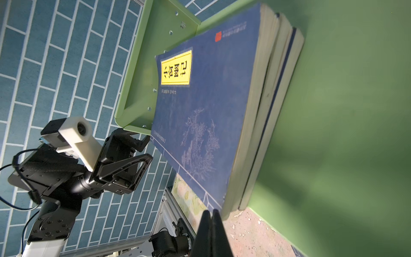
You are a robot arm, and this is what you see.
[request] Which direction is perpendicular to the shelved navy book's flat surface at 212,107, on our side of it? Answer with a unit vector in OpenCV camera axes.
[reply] (-0.81, -0.07, -0.58)
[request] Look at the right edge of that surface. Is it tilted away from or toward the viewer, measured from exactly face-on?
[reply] toward
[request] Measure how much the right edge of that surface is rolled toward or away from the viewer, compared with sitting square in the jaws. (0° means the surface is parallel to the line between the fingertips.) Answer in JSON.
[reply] {"direction": "toward", "degrees": 54}
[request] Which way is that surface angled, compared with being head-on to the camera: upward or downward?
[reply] up
